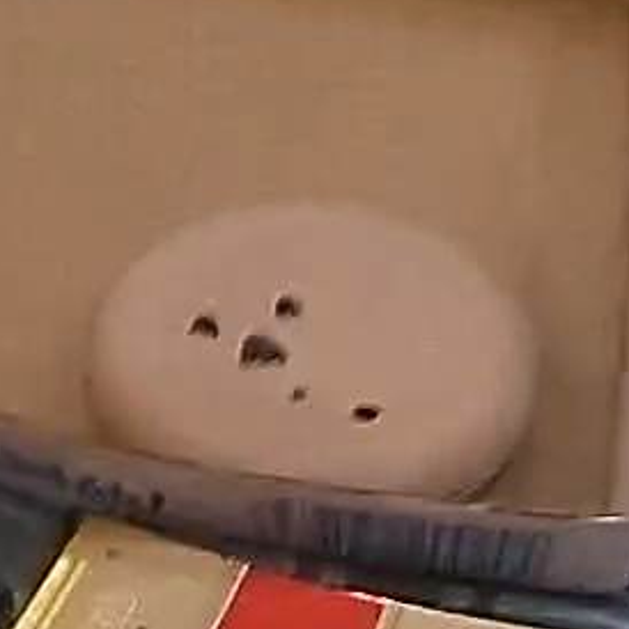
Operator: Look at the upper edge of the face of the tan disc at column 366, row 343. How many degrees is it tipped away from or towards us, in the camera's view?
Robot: away by 33 degrees
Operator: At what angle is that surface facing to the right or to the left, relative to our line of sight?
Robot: right by 2 degrees
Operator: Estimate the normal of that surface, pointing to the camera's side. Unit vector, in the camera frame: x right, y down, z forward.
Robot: [0.01, -0.56, -0.83]
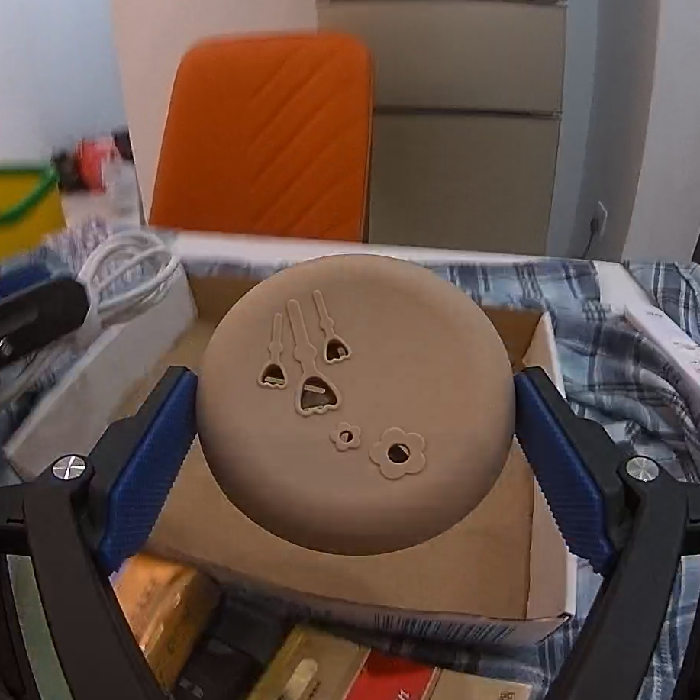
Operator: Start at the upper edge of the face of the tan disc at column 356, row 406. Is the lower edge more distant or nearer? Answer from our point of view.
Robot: nearer
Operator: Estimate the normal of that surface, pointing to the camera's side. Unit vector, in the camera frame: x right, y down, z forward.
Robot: [-0.06, -0.39, -0.92]
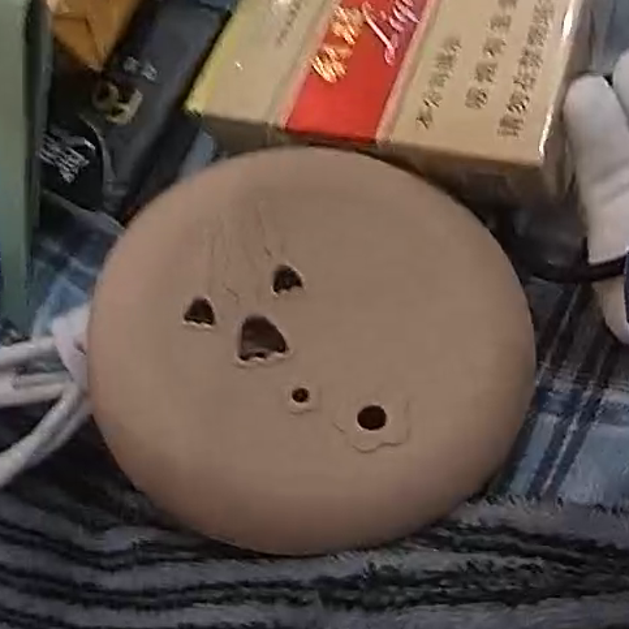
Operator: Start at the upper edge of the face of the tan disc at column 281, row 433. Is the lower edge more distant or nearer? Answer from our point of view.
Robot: nearer
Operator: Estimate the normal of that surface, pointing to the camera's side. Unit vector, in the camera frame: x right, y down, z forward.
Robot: [0.00, -0.36, -0.93]
